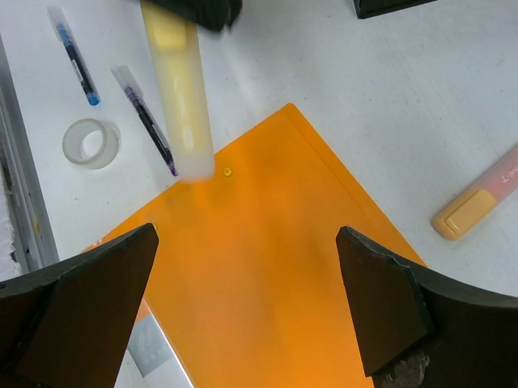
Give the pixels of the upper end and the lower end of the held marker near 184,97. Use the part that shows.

168,0 and 197,180

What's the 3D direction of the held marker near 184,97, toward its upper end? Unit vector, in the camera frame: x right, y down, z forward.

(-0.03, -0.83, -0.56)

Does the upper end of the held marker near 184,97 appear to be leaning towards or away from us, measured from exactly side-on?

Towards us

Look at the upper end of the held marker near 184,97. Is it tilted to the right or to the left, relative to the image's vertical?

To the left

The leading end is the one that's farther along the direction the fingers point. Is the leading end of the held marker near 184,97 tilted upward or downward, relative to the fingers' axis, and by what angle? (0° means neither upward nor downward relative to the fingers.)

74° upward

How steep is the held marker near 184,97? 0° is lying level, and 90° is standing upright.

45°

